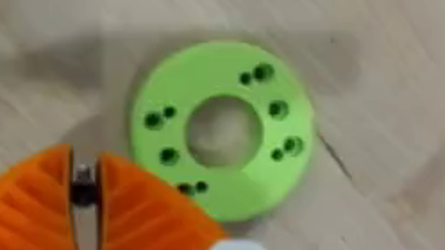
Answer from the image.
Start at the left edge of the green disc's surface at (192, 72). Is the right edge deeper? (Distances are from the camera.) Yes.
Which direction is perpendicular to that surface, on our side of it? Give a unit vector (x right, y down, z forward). x=0.22, y=0.07, z=-0.97
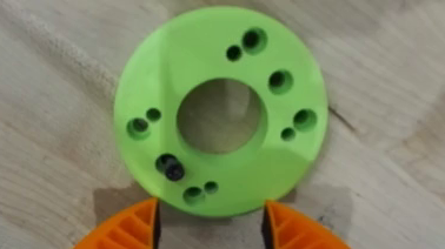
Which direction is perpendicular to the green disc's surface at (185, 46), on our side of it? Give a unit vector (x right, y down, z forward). x=0.10, y=0.23, z=-0.97
